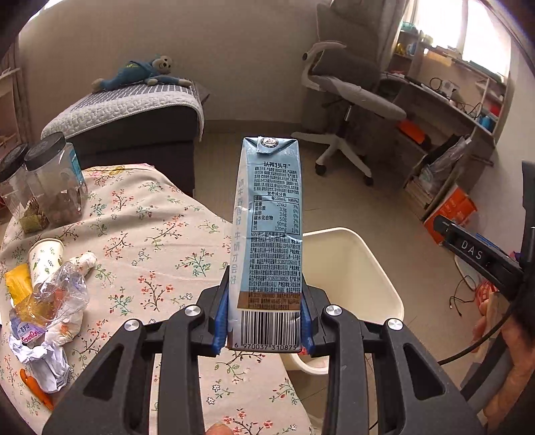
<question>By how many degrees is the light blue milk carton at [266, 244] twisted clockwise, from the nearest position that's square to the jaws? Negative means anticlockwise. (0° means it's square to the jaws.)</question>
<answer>3</answer>
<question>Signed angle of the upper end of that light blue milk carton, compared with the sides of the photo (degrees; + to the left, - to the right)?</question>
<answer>-3</answer>
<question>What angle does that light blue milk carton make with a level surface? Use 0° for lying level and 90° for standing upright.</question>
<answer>27°.</answer>
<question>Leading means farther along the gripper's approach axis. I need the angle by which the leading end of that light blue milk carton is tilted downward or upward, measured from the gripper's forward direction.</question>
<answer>Up by 57°.</answer>
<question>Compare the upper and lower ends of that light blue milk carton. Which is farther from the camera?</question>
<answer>Upper.</answer>
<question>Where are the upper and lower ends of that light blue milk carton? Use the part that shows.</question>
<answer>[271, 137] and [261, 352]</answer>
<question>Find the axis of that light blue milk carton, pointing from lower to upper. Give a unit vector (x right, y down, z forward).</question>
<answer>x=0.05, y=-0.95, z=0.32</answer>
